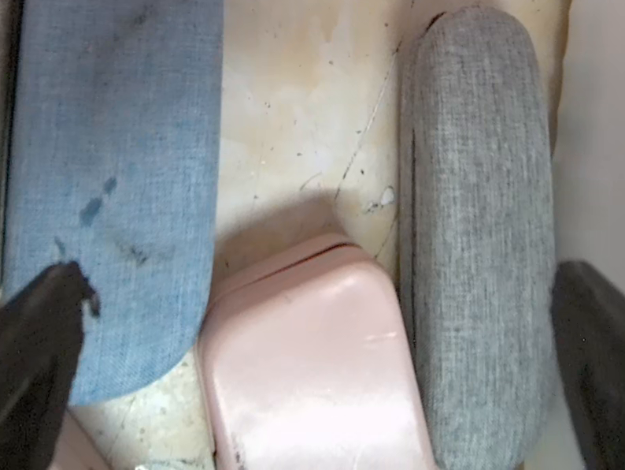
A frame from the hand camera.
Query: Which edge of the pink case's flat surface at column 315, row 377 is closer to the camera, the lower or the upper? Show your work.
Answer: Normal (right, down, forward): x=0.31, y=0.31, z=-0.90
Result: The upper edge.
